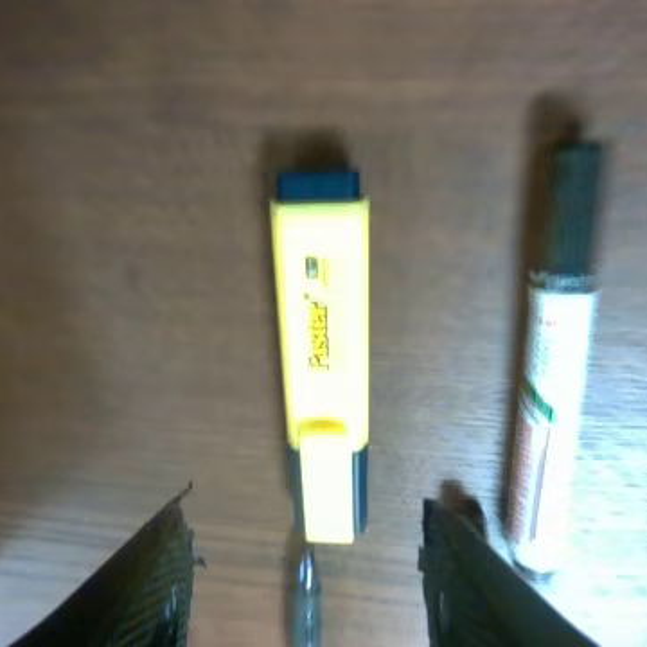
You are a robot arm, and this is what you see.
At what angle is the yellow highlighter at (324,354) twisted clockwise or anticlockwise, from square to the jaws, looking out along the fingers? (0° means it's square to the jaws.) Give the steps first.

Ends: upper (320,171); lower (328,544)
Axis, lower to upper (right, down, forward): (-0.02, -0.93, -0.37)
Fingers: (-0.01, -0.42, 0.91)
Result: 2 degrees anticlockwise.

